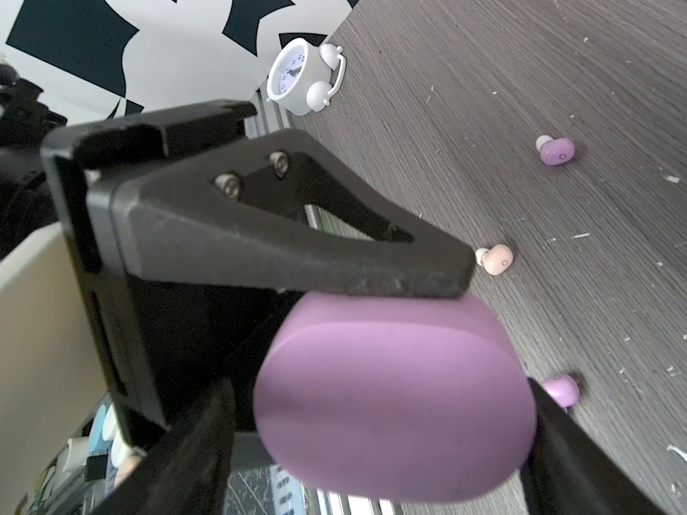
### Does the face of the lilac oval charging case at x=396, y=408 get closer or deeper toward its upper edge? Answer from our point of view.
closer

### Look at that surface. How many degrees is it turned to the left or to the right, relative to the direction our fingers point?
7 deg to the left

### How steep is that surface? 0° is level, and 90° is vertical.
49 deg

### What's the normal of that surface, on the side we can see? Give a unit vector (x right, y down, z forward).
[-0.19, 0.41, -0.89]

